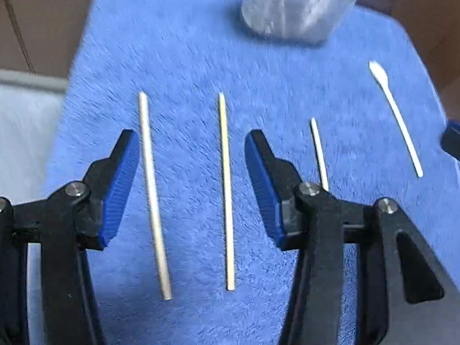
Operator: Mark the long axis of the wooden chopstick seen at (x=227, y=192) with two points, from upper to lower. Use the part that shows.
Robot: (x=221, y=92) and (x=230, y=290)
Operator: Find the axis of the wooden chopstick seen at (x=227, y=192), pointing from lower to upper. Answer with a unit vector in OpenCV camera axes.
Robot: [-0.07, -0.96, 0.27]
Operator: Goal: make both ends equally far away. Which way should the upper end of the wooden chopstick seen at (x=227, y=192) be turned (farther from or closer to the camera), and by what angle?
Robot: Turn it 13° closer to the camera
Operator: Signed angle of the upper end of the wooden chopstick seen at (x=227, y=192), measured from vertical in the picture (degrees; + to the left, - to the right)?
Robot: 3
